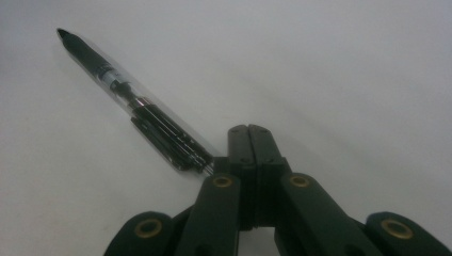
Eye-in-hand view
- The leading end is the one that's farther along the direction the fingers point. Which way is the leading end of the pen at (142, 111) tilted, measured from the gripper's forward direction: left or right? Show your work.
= Ends: left (59, 28); right (208, 176)
Axis, right to left (right, down, forward): (-0.72, -0.62, 0.33)
Fingers: (-0.01, -0.31, 0.95)
Result: Left
